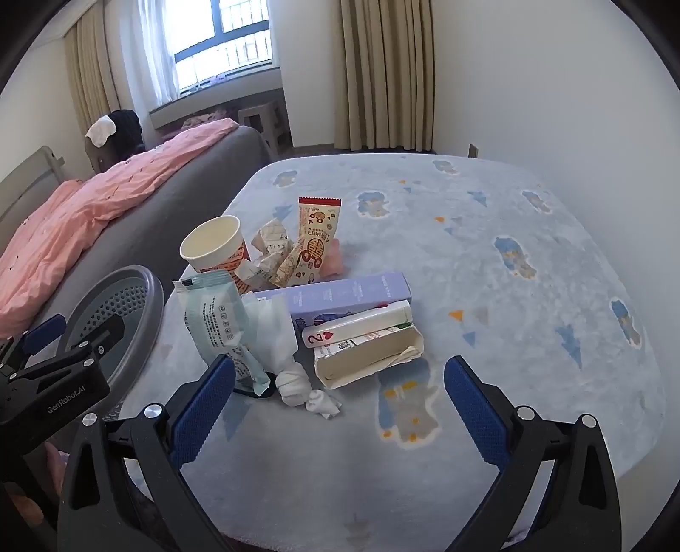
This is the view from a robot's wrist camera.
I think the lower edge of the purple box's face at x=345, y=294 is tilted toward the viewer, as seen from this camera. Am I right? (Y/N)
Y
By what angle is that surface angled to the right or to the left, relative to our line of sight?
4° to the left
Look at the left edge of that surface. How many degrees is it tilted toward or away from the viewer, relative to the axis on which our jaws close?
5° away from the viewer
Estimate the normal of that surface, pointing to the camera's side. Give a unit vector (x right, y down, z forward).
(-0.08, -0.67, -0.74)
